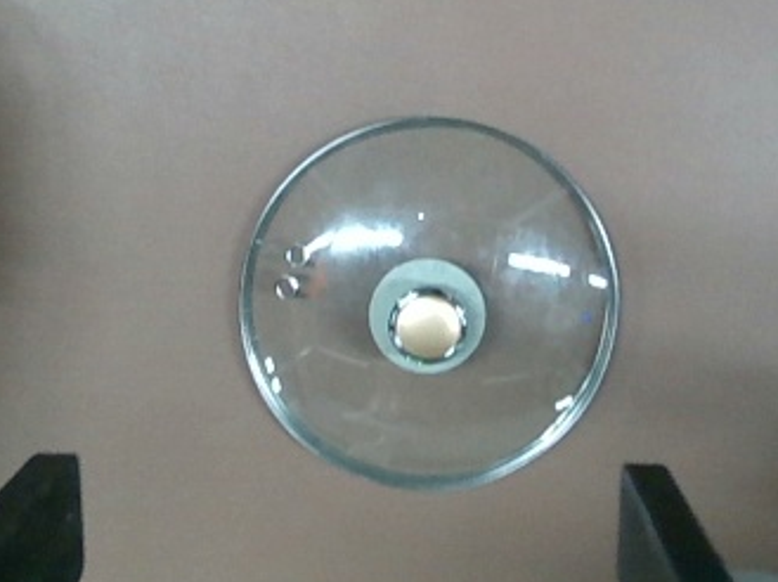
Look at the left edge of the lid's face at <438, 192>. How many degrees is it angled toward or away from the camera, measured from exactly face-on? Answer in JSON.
{"direction": "toward", "degrees": 3}
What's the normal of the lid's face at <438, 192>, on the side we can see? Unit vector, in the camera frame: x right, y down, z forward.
[0.00, 0.18, -0.98]
